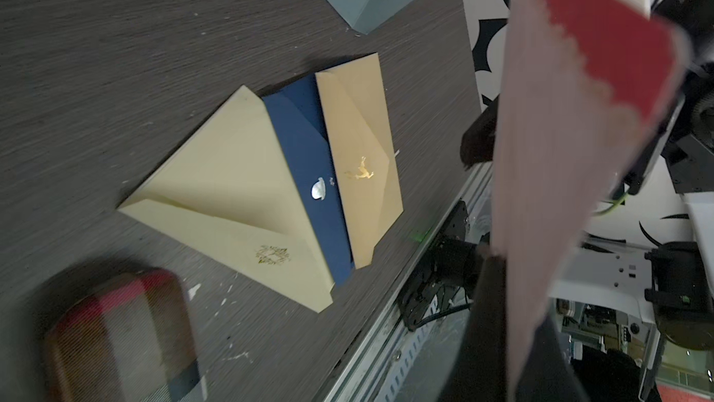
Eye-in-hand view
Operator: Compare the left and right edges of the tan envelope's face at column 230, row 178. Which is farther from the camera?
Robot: the right edge
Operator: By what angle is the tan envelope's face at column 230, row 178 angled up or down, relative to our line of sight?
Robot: 9° down
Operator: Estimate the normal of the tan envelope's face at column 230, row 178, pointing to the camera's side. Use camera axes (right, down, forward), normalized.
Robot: [0.73, 0.15, -0.67]
